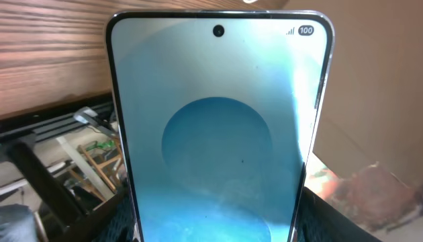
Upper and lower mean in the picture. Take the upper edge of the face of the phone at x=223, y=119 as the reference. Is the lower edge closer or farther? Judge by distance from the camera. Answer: farther
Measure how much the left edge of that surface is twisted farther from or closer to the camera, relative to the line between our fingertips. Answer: 2 degrees farther
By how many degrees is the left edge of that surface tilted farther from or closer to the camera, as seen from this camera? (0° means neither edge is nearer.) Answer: 0 degrees
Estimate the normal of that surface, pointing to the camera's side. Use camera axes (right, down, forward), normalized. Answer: (-0.05, 0.36, -0.93)
